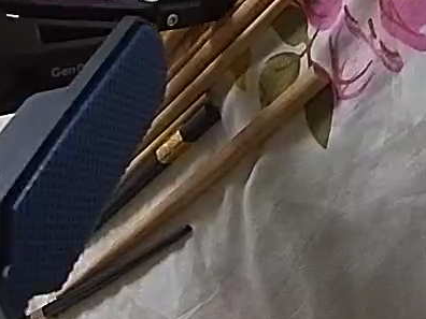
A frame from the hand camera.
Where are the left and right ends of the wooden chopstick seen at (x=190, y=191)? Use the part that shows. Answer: (x=57, y=306) and (x=323, y=70)
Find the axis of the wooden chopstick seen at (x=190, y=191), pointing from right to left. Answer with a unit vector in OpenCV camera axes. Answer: x=-0.56, y=0.53, z=0.64
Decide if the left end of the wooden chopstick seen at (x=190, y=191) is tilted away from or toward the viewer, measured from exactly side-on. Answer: Away from the viewer.
